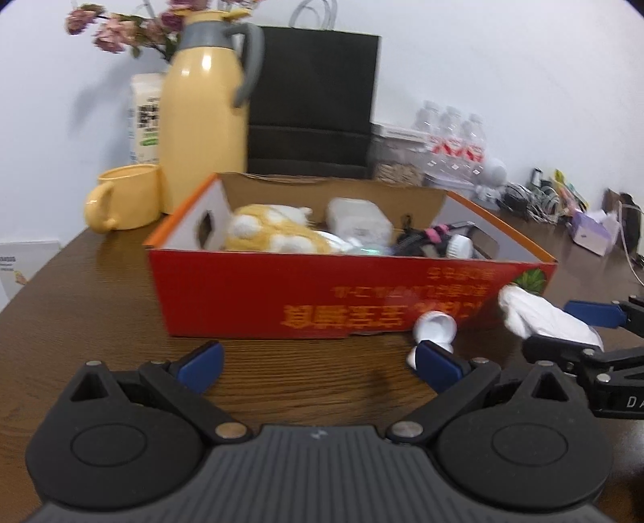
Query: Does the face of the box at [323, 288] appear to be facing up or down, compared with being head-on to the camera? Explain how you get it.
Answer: Normal (right, down, forward): [0.12, 0.52, -0.85]
Result: Down.
